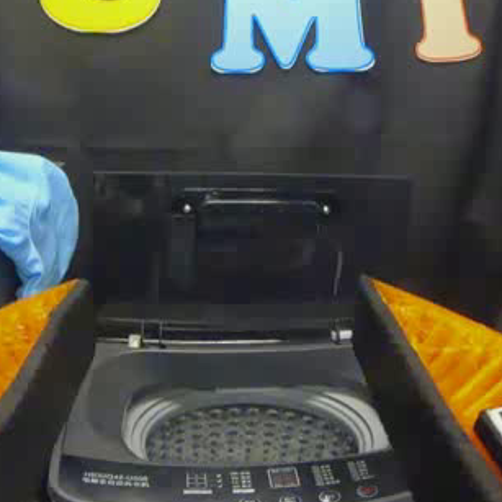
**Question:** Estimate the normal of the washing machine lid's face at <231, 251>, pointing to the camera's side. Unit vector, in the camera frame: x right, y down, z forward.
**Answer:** (0.05, 0.43, -0.90)

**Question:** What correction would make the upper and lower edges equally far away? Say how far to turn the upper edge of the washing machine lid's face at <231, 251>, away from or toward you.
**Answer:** Turn it away from me by 26°.

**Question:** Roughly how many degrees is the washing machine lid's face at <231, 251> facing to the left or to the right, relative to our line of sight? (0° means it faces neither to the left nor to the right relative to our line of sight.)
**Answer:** To the right by 1°.

